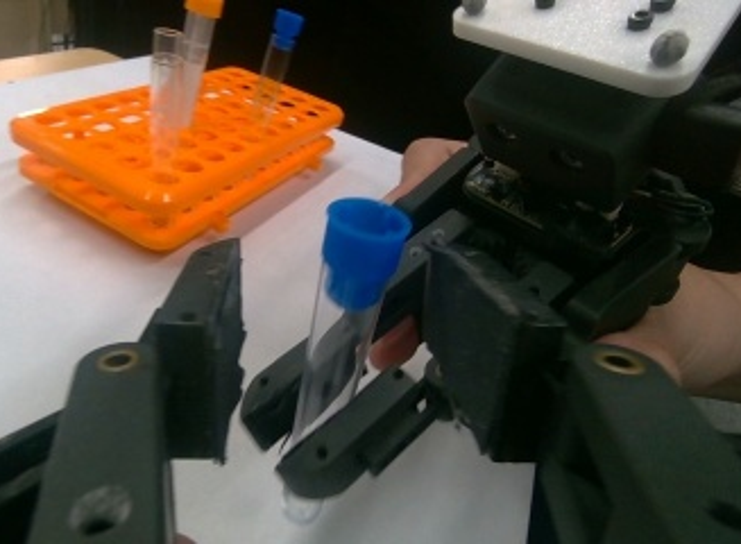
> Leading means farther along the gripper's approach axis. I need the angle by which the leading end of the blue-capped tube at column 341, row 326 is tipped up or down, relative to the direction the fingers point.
71 degrees down
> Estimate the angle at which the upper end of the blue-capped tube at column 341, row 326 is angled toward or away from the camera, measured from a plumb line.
1 degree toward
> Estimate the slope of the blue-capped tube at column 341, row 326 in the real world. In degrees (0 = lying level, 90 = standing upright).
85 degrees
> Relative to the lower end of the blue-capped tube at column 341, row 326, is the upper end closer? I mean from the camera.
yep
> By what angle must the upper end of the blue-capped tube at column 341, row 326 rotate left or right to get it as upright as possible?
turn it 5 degrees right
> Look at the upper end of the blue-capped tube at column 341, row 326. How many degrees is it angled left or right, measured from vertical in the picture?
15 degrees right
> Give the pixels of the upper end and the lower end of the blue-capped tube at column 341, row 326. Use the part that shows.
column 375, row 201 and column 306, row 456
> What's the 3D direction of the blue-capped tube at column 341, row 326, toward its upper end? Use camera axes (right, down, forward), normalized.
x=0.23, y=-0.79, z=-0.56
